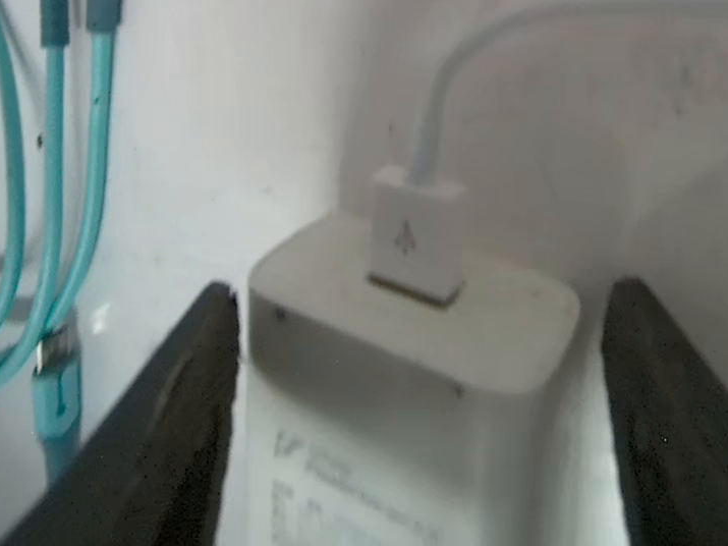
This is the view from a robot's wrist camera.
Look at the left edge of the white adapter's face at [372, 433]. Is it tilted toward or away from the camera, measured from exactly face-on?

away

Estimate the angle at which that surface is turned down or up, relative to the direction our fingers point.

up by 22°

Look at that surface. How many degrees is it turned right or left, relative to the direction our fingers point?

left by 28°

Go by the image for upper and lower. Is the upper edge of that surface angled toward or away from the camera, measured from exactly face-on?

toward

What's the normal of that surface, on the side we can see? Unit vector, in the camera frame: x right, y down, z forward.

x=-0.51, y=0.44, z=-0.74

